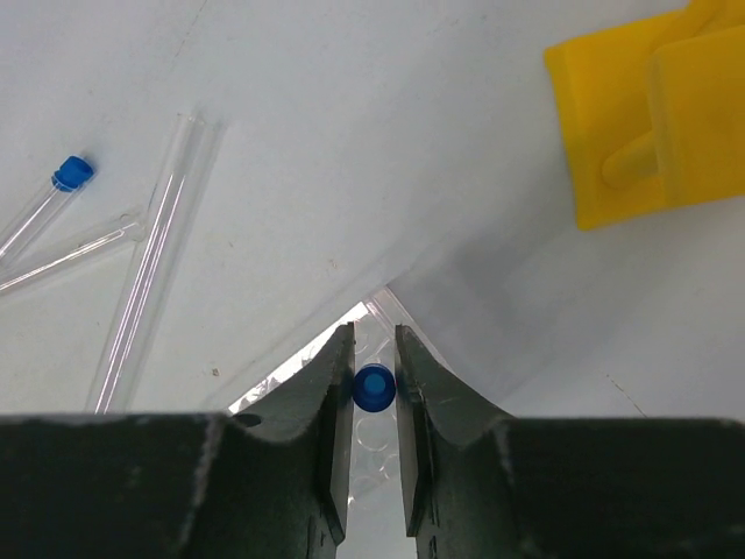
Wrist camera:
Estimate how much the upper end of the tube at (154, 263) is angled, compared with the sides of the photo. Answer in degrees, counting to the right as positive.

19

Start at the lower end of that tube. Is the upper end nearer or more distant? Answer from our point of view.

nearer

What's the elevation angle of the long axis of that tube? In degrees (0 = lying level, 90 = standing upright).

0°

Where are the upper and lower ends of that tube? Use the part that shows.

(203, 121) and (103, 414)

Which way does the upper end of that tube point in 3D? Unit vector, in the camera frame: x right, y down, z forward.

(0.39, -0.91, -0.15)

